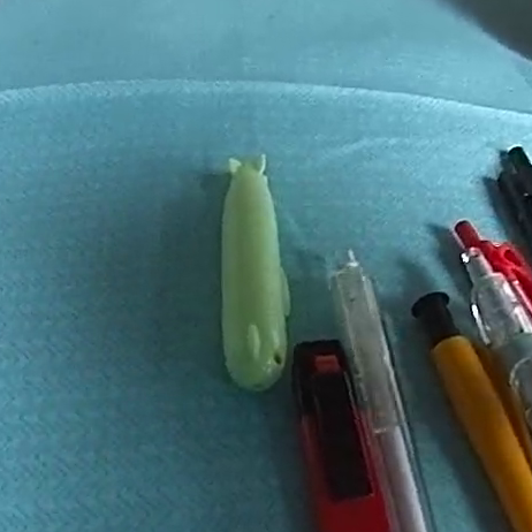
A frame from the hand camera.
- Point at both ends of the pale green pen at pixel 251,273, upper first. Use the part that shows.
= 247,156 and 258,391
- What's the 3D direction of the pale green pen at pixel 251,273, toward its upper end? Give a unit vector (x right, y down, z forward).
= (-0.06, -0.75, 0.66)
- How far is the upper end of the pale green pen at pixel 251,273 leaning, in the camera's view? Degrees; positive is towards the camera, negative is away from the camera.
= -42
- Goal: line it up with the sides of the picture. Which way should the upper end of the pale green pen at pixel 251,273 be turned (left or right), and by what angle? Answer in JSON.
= {"turn": "right", "degrees": 3}
